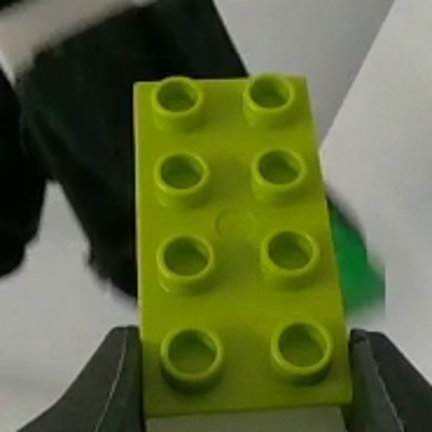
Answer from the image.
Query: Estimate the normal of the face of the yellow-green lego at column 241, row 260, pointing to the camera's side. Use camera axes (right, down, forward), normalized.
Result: (-0.04, -0.59, -0.81)
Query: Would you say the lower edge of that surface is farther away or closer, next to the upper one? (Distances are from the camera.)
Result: closer
